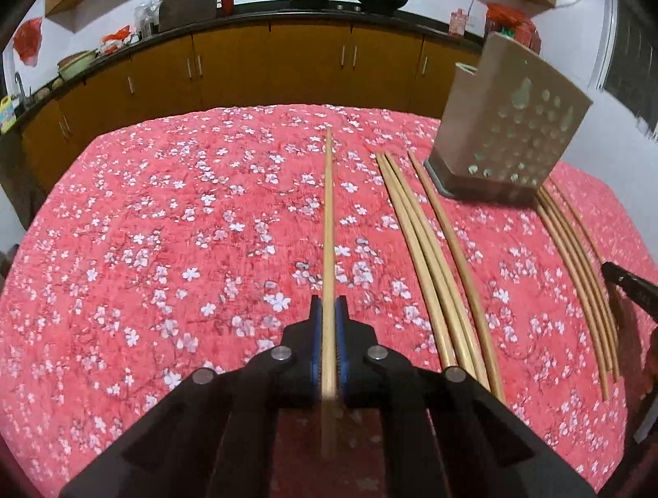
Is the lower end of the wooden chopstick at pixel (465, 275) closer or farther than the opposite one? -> Closer.
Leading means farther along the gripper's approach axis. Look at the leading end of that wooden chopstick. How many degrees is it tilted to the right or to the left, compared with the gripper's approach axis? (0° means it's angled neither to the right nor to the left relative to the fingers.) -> To the left by 3 degrees.
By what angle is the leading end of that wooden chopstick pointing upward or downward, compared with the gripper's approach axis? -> Upward by 37 degrees.
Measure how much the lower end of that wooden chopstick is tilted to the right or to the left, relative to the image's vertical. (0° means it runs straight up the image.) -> To the right by 19 degrees.
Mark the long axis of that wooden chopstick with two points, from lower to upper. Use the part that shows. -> (498, 405) and (409, 151)
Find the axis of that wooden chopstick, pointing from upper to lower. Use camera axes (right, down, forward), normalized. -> x=0.05, y=0.80, z=-0.59
